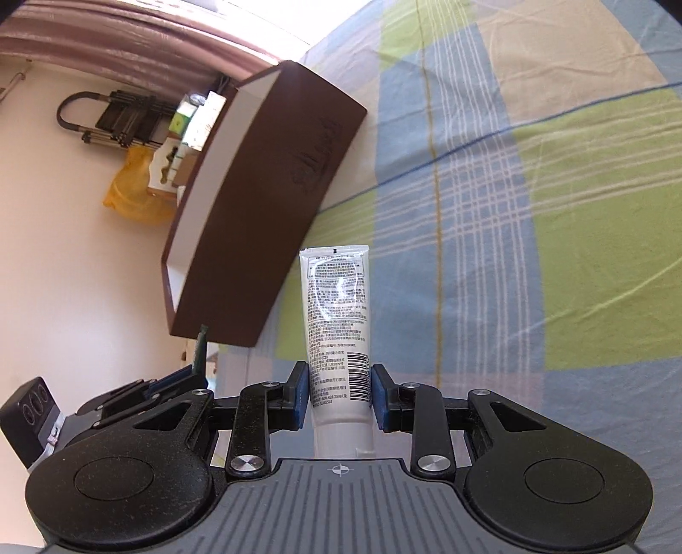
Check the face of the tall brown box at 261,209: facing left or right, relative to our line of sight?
Right.

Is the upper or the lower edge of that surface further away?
Lower.

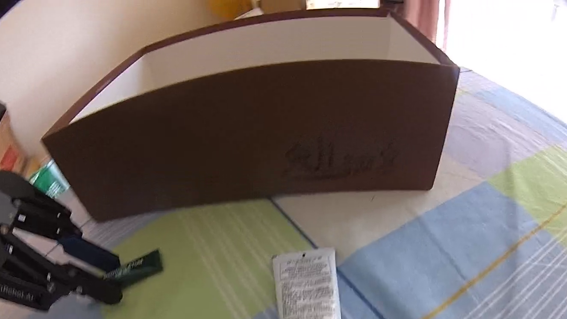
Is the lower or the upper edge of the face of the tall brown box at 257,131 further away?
Lower.

